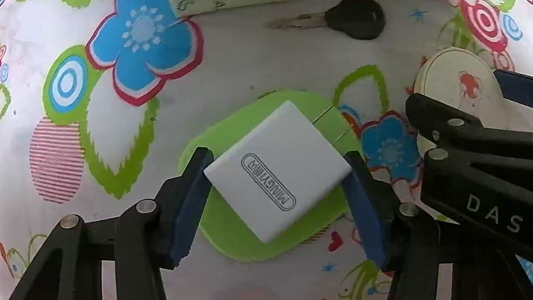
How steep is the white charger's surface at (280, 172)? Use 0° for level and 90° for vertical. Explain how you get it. Normal (right, down, forward): [-0.03, -0.10, -0.99]
Up: [-0.01, -0.10, -1.00]
Result: 1°
